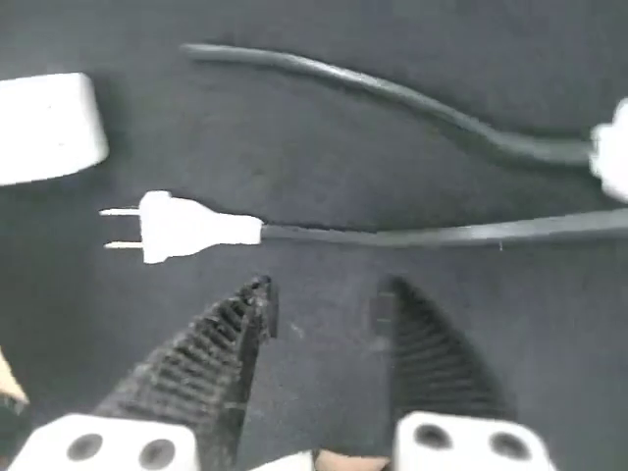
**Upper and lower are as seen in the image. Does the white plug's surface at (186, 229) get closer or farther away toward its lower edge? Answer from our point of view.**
Farther away

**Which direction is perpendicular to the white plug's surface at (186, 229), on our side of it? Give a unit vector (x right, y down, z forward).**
[-0.04, 0.40, -0.91]

